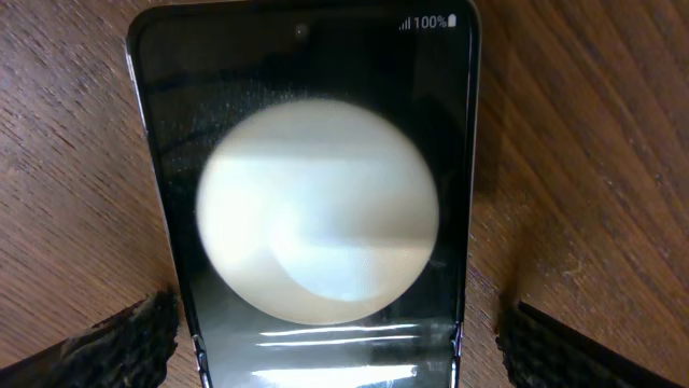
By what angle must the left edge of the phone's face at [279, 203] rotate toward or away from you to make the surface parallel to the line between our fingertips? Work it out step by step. Normal (right, down, forward): x=-0.01, y=0.29, z=-0.96
Line between the fingertips: x=1.00, y=0.01, z=0.00
Result: 0°
